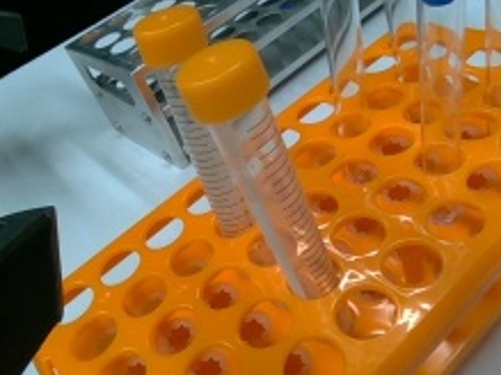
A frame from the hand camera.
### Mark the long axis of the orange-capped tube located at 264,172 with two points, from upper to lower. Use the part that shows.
207,47 and 319,296

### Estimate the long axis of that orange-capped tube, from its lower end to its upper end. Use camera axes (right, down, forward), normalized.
x=-0.34, y=-0.71, z=-0.61

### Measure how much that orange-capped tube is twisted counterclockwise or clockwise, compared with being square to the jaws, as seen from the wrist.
22 degrees counterclockwise

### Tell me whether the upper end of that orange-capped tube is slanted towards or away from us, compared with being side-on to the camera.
Towards us

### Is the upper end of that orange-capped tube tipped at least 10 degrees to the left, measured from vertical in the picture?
Yes

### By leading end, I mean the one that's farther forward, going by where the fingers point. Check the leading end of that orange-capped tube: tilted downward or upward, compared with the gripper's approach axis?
Downward

